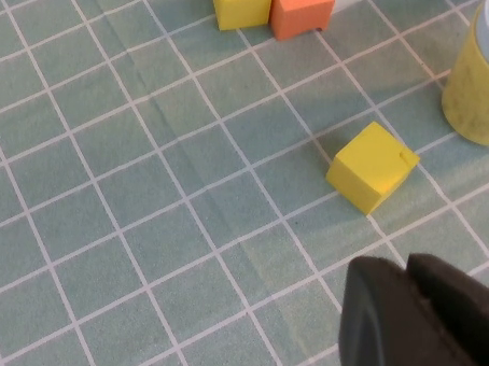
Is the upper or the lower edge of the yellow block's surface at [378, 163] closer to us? Lower
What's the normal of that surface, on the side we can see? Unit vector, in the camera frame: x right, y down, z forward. x=0.08, y=-0.37, z=-0.92
